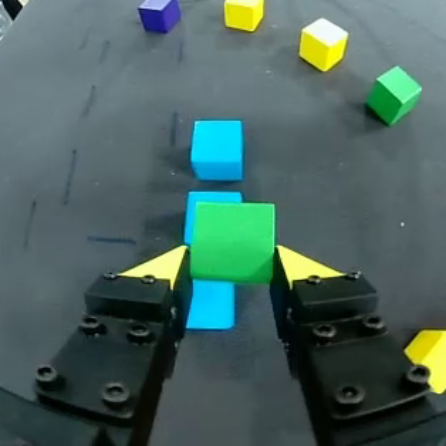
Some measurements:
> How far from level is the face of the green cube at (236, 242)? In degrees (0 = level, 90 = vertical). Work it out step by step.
Normal (right, down, forward): x=-0.07, y=-0.26, z=-0.96
Up: x=-0.08, y=-0.27, z=-0.96
Result: 1°
